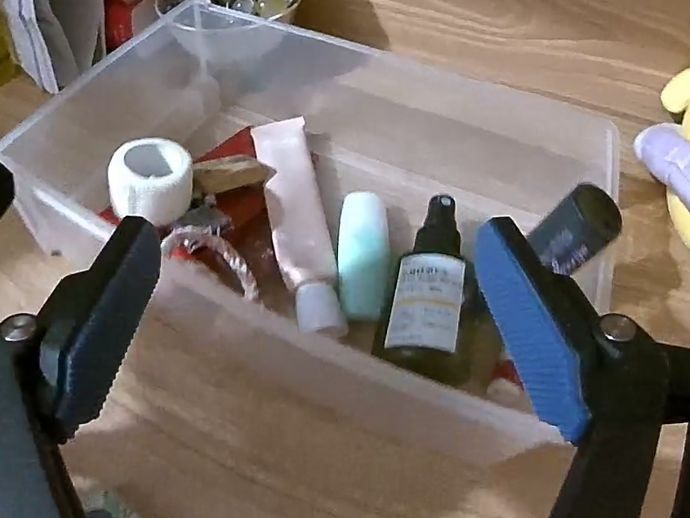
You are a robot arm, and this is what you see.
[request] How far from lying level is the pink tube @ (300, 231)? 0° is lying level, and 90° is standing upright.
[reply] 2 degrees.
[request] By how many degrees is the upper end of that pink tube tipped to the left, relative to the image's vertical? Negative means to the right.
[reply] 12
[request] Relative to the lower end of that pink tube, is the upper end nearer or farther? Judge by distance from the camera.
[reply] Farther.
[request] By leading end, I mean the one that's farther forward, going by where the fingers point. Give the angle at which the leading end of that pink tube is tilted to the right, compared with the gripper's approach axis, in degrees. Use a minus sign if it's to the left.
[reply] -11
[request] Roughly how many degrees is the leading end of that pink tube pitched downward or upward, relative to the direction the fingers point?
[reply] 22 degrees upward.
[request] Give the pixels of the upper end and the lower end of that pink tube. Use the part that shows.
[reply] (277, 121) and (325, 341)
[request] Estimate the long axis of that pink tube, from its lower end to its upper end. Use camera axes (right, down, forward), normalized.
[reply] (-0.23, -0.80, 0.55)
